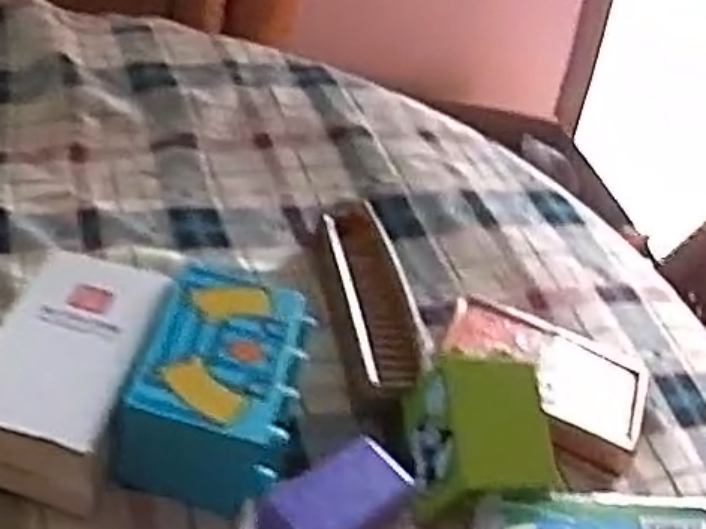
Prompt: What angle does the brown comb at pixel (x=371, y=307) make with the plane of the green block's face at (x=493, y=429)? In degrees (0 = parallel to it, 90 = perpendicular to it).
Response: 16 deg.

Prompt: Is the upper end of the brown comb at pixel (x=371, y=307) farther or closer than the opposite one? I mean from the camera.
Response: Farther.

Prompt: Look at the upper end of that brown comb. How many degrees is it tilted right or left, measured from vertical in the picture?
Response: Left by 14 deg.

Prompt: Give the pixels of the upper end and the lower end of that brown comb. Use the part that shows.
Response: (x=344, y=205) and (x=394, y=410)

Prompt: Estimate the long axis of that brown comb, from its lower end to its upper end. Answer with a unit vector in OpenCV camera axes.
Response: [-0.16, -0.63, 0.76]

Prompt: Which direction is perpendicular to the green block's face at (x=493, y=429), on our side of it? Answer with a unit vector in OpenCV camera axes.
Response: [0.28, -0.56, -0.78]

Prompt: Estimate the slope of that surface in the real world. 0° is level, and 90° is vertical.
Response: 19 deg.

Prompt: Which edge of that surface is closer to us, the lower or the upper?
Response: Lower.

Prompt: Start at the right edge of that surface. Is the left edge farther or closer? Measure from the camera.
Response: Closer.

